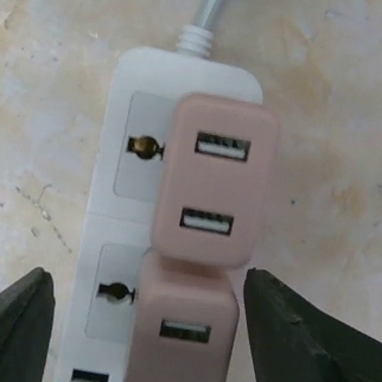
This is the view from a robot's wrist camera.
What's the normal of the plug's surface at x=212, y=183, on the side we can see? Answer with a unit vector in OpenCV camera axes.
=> x=0.03, y=0.14, z=-0.99
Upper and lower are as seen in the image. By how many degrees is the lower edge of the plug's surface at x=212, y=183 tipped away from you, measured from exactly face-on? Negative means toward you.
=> 7
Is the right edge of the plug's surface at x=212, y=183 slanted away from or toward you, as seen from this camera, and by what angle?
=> 4° away.
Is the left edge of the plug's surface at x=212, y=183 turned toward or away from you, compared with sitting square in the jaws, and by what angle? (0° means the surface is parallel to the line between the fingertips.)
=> 1° away.
